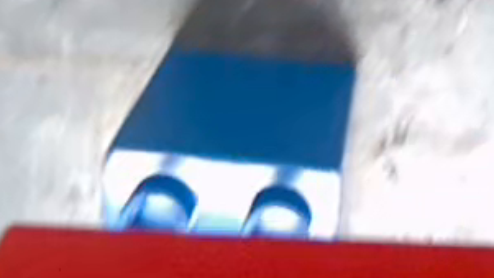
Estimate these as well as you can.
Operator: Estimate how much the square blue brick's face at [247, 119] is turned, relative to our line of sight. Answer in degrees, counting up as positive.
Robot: 66
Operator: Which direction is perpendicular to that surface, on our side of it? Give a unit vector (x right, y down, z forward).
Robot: [0.05, -0.91, -0.42]
